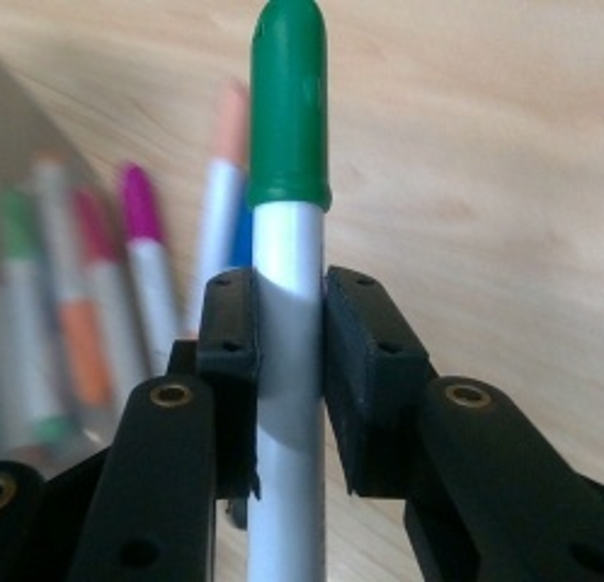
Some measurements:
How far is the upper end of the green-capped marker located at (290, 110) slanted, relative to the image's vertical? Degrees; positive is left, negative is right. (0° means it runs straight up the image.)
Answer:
-1
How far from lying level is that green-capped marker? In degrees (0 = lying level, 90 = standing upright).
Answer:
9 degrees
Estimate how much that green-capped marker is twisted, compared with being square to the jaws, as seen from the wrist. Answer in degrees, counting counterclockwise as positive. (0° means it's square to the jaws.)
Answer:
-1
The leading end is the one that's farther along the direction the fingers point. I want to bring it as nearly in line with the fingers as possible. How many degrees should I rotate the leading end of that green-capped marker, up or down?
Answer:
turn it 66 degrees down
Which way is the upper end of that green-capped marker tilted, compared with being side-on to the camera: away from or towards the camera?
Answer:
away
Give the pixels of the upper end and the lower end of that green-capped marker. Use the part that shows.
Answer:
(291, 0) and (289, 209)
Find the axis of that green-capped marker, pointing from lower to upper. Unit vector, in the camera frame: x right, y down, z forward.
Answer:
x=0.01, y=-0.99, z=0.11
